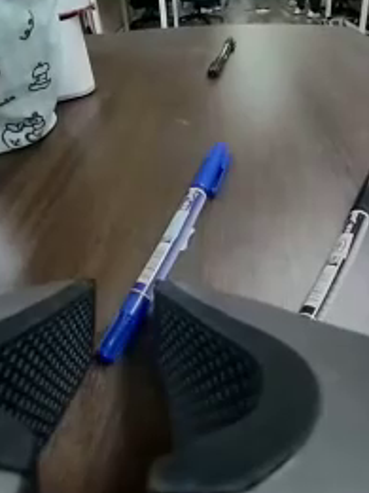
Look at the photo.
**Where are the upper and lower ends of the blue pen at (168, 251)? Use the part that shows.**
(225, 144) and (100, 360)

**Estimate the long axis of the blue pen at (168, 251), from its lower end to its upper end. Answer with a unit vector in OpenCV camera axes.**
(0.40, -0.76, 0.51)

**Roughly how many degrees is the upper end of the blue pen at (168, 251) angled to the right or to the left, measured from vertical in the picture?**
To the right by 30°.

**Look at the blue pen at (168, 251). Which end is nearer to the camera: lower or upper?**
The lower end.

